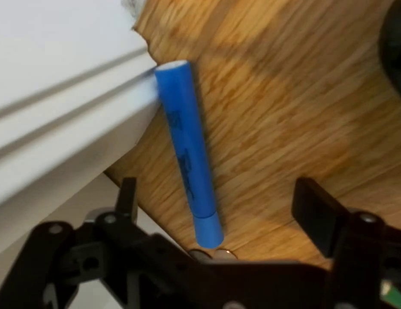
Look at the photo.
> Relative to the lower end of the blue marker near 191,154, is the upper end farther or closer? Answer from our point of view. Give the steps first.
Ends: upper 170,62; lower 212,248
Axis, lower to upper (right, down, forward): [-0.18, -0.87, -0.46]
Result: Closer
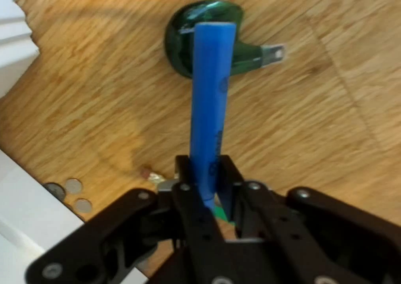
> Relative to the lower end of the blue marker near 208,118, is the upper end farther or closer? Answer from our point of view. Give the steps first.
Ends: upper 215,22; lower 202,208
Axis, lower to upper (right, down, forward): [0.05, -0.89, -0.45]
Result: Closer
